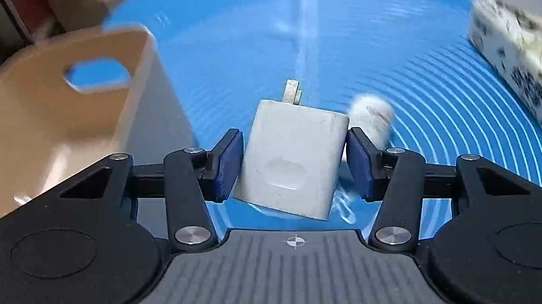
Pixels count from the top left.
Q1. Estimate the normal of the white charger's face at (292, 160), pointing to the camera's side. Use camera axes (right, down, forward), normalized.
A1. [-0.18, -0.15, -0.97]

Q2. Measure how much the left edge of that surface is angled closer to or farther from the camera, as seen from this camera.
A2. farther by 7°

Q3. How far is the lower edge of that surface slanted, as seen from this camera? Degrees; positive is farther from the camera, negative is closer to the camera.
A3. -7

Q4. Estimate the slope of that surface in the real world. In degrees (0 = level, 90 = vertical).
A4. 24°

